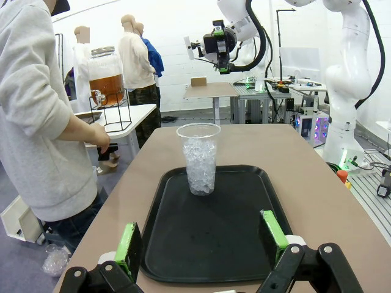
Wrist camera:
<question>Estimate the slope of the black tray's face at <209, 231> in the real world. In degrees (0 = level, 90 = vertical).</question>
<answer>1 deg</answer>
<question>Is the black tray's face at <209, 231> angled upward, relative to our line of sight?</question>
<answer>Yes</answer>
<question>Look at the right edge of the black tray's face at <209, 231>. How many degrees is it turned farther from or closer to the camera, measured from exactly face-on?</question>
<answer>Closer by 2 deg</answer>
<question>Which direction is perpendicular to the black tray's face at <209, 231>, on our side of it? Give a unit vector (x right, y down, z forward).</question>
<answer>(-0.06, -0.91, -0.41)</answer>
